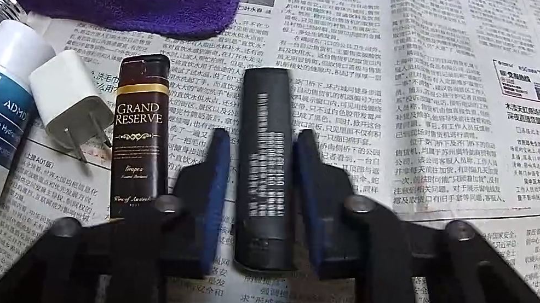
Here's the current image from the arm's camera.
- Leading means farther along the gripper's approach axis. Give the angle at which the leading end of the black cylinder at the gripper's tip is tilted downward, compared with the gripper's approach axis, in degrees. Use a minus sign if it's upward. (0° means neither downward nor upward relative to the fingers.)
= -42
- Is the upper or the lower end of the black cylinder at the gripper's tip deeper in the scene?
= The upper end
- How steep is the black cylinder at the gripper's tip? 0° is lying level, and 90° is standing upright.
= 2 deg
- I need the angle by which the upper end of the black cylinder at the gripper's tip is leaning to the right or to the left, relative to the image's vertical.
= To the right by 2 deg
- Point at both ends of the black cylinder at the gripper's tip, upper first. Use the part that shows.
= <267, 67> and <261, 273>
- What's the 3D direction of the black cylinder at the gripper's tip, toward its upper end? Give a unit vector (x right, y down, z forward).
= [0.02, -0.96, 0.29]
